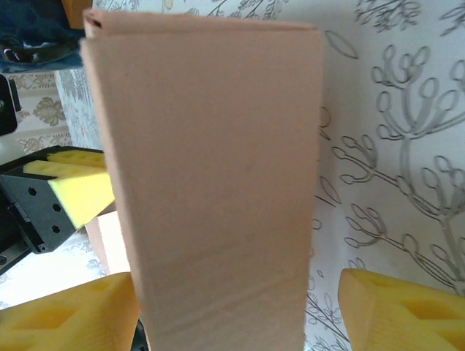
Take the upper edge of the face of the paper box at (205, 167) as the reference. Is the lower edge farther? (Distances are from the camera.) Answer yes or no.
yes
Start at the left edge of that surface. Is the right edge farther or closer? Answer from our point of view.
farther
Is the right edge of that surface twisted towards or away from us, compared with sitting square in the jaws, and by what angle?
24 degrees away
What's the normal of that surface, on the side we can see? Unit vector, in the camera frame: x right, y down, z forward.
[0.41, 0.35, -0.85]
